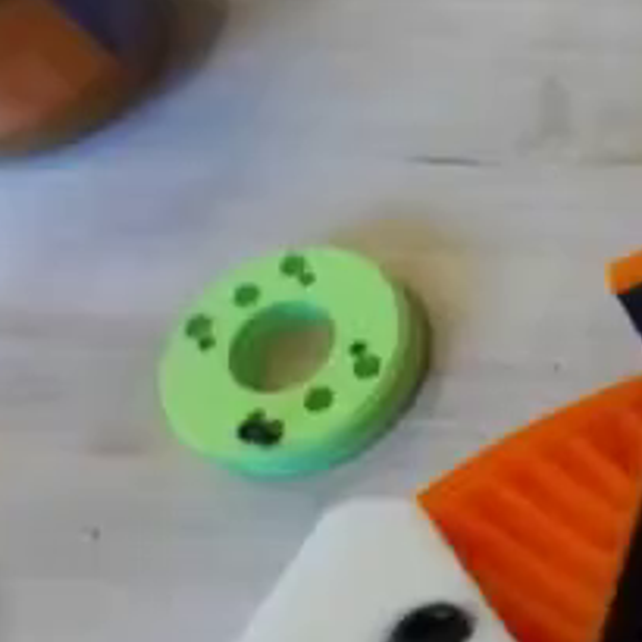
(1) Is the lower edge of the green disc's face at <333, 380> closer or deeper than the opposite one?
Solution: Closer.
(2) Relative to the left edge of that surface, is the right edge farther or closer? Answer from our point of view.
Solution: Closer.
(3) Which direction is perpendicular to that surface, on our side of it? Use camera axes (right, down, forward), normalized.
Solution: (-0.44, -0.45, -0.78)
